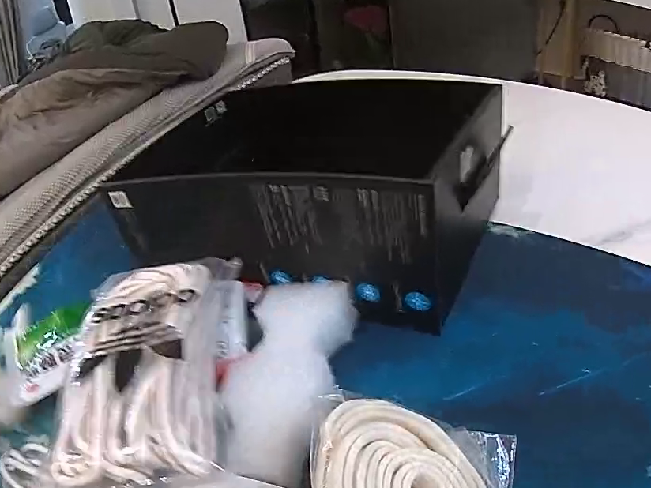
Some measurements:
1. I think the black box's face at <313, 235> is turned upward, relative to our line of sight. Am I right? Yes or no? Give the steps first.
Normal (right, down, forward): x=-0.42, y=0.57, z=-0.71
Result: no
